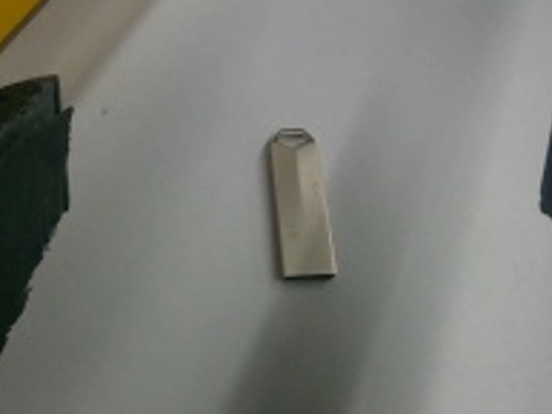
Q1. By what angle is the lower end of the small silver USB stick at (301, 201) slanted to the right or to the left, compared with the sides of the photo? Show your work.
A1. Ends: lower (310, 278); upper (292, 128)
Result: 7 deg to the right.

